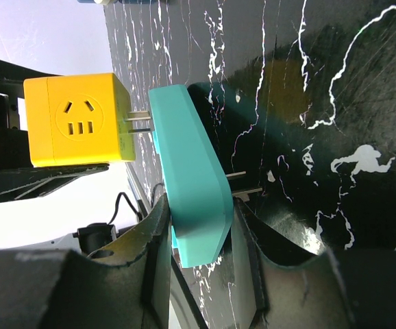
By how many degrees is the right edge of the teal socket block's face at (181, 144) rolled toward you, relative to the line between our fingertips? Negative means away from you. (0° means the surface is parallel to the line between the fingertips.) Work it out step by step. Normal (right, down, forward): (-0.07, -0.75, -0.66)
Line between the fingertips: (1.00, -0.01, -0.04)
Result: 2
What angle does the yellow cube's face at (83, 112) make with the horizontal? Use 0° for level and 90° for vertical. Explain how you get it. Normal (right, down, forward): (0.05, 0.00, -1.00)
Up: (-0.92, 0.20, -0.34)
Result: 73 degrees
